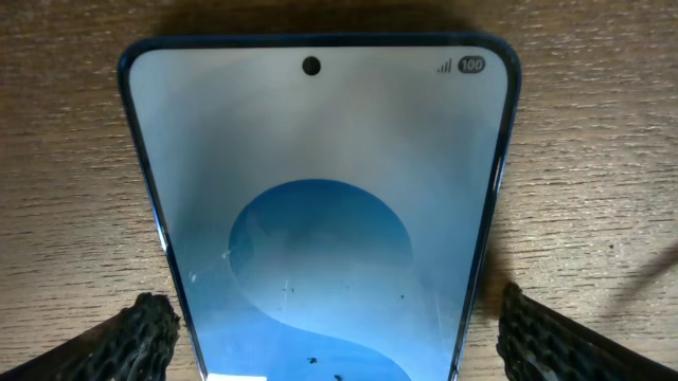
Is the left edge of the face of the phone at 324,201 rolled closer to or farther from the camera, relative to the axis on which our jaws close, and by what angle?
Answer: 2° farther
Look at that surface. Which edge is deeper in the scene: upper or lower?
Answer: lower
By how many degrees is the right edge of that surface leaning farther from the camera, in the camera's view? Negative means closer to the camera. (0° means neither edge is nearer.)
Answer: -5
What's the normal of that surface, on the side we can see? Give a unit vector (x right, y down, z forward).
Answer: [-0.03, 0.43, -0.90]
